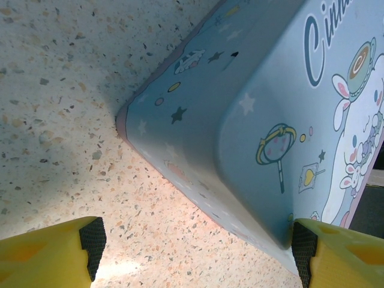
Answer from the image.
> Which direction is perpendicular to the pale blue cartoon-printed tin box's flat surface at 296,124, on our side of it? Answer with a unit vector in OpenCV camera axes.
[0.60, 0.17, -0.78]
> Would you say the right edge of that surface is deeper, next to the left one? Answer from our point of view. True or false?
True.
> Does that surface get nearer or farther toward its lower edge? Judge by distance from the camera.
Farther.
